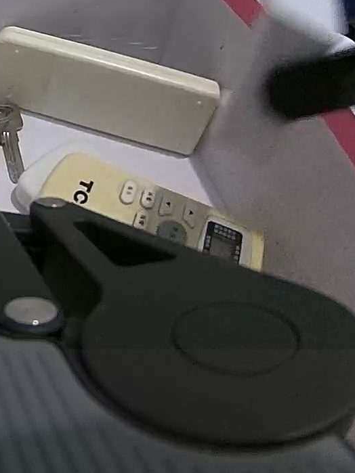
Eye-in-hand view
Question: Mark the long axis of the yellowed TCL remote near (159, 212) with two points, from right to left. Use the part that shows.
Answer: (266, 256) and (50, 165)

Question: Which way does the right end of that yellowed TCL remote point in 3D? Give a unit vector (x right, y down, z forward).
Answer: [0.89, 0.39, 0.24]

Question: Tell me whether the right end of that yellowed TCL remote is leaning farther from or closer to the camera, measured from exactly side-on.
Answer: Farther from the camera.

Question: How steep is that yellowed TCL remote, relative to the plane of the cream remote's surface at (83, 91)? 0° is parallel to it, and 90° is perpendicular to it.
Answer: 8 deg.

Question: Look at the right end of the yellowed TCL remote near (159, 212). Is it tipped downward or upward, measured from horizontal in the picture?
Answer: Downward.

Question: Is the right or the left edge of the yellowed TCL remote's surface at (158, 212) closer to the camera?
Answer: The left edge.

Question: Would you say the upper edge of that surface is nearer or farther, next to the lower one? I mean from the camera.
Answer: Farther.

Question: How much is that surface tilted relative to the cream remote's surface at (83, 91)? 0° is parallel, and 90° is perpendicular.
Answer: 85 deg.

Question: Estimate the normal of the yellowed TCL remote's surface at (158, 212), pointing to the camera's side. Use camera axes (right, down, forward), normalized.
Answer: [0.42, -0.48, -0.77]

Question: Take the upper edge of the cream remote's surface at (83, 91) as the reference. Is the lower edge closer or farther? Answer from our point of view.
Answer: Farther.

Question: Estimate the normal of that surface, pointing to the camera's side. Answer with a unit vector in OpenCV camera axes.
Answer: [-0.03, 0.79, -0.61]

